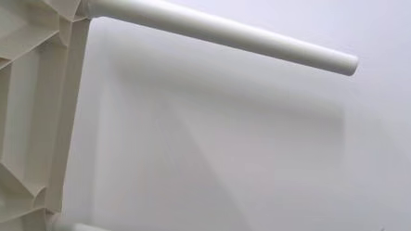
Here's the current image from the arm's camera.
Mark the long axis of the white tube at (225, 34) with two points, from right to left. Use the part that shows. (357, 64) and (86, 2)
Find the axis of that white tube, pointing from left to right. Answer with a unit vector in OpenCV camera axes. [0.98, 0.18, 0.07]
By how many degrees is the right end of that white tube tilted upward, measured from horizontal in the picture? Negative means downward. -13
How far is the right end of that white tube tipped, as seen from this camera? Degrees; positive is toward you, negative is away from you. -5
